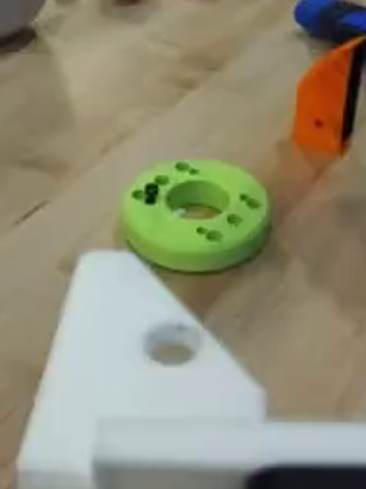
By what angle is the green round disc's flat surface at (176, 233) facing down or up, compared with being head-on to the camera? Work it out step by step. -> Normal (right, down, forward): x=0.00, y=-0.73, z=-0.68
Result: up by 48°
